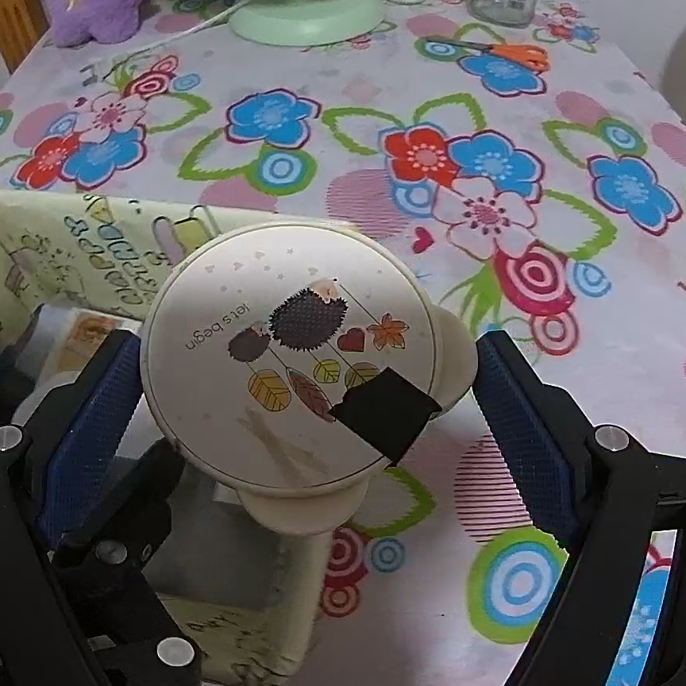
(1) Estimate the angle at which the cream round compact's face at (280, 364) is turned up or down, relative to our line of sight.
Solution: up by 21°
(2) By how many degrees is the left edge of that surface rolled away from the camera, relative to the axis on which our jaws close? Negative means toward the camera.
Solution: 0
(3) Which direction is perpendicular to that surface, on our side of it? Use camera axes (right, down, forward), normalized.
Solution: x=0.06, y=-0.39, z=-0.92
